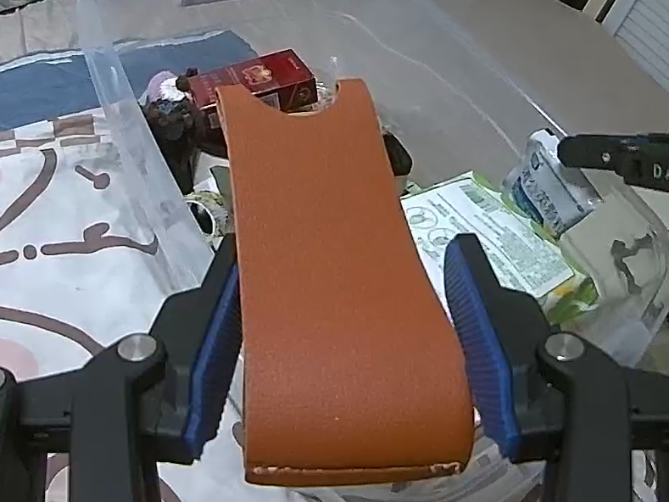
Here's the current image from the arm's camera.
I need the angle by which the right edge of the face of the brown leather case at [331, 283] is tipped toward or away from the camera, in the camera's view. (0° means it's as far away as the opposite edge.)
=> Away from the camera by 7°.
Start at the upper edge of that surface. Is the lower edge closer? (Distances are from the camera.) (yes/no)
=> Yes.
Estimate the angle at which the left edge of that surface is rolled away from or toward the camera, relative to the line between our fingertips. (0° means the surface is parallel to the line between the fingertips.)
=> Toward the camera by 6°.
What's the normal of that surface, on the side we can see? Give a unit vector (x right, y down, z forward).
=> (0.11, -0.58, -0.81)
